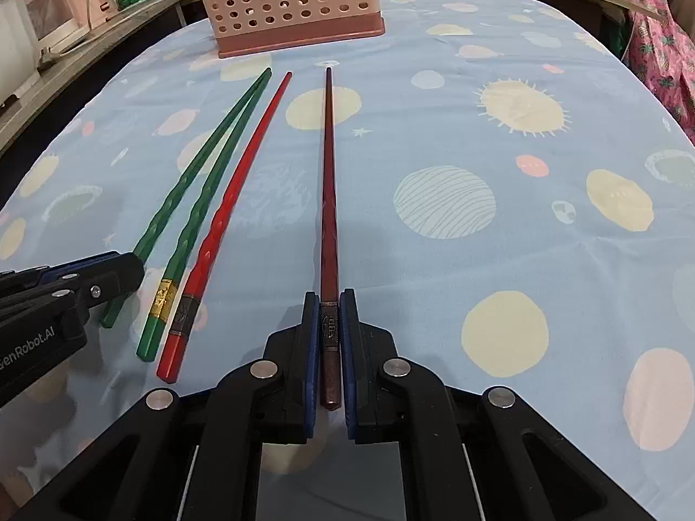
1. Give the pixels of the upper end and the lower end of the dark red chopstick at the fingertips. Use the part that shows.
(328, 67) and (330, 410)
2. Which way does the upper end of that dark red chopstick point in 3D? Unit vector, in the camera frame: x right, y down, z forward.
(-0.04, -0.82, 0.57)
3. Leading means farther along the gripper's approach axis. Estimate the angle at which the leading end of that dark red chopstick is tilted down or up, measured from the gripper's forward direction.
Up by 34°
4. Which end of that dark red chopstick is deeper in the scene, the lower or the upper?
The upper end
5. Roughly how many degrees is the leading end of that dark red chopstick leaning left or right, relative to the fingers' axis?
Left by 1°
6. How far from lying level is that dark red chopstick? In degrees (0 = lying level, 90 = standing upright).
2°
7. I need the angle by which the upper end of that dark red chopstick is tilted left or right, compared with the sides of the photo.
0°
